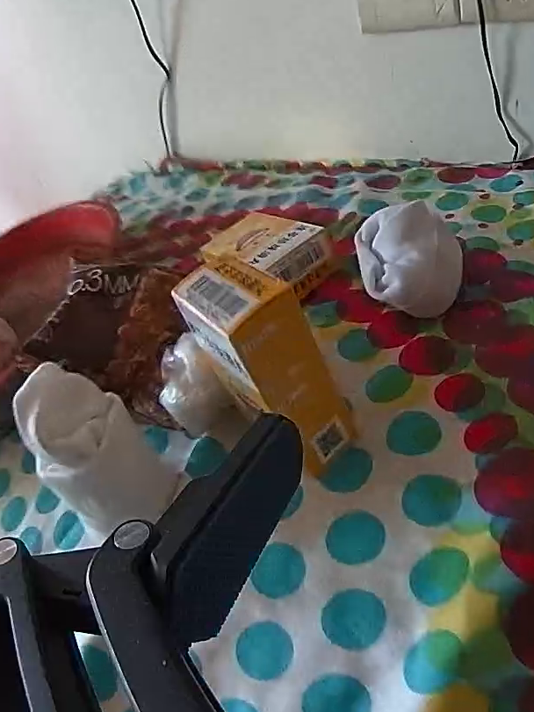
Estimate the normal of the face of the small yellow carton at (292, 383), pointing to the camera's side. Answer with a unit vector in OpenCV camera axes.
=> (0.52, 0.38, -0.77)
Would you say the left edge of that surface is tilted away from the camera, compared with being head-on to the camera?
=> No.
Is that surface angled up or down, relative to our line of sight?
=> Down.
